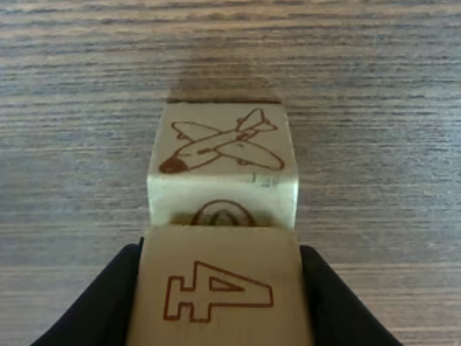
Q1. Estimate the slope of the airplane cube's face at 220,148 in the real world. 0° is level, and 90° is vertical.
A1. 89 degrees.

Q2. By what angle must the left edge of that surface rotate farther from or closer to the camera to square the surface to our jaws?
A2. 0 degrees.

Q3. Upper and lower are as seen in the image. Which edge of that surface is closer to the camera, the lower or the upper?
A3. Lower.

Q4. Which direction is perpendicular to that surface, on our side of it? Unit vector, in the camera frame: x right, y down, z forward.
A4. x=0.02, y=-0.76, z=-0.65

